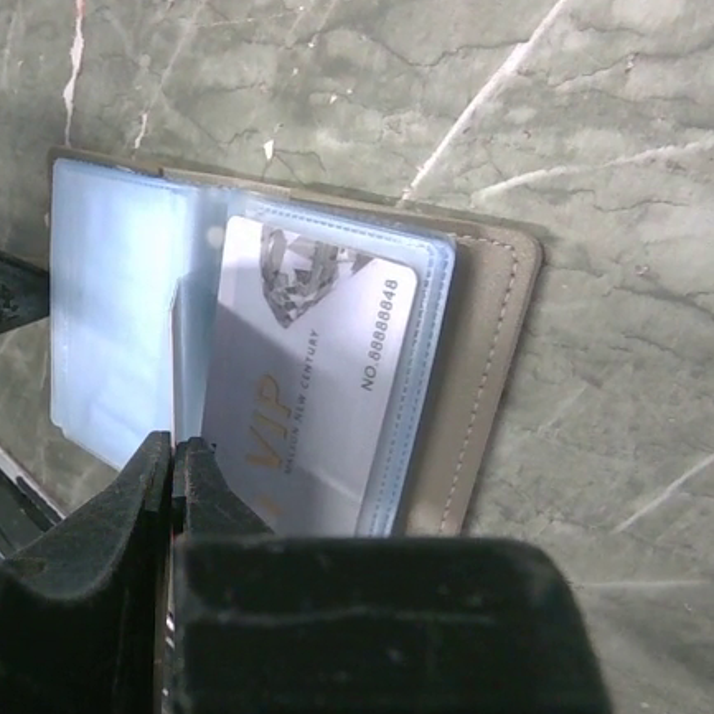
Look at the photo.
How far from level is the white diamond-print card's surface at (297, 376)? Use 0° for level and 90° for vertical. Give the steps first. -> Normal (right, down, forward): [-0.52, 0.18, -0.83]
Up: [-0.51, 0.19, -0.84]
Result: 1°.
